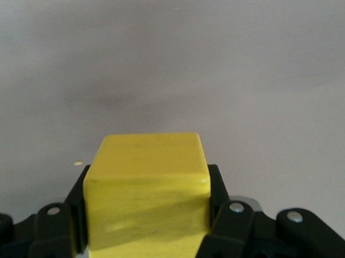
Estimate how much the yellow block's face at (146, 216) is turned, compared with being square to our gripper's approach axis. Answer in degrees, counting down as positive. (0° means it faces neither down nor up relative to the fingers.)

1

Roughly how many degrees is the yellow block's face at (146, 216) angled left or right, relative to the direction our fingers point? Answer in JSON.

{"direction": "right", "degrees": 1}

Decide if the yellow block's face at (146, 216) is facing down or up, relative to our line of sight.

down

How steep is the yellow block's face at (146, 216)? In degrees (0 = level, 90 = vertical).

10 degrees

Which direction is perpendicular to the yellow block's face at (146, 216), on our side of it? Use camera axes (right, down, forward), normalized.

[0.02, 0.33, -0.94]

